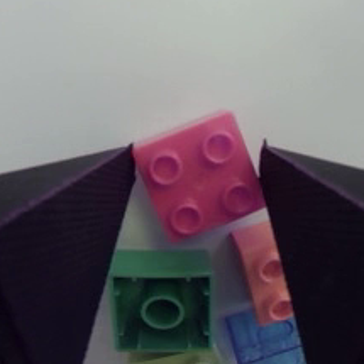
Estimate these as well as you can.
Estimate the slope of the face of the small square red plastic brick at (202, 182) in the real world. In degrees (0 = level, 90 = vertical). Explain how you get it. Normal (right, down, forward): [0.01, 0.26, -0.97]
Up: [0.04, 0.23, -0.97]
Result: 2 degrees.
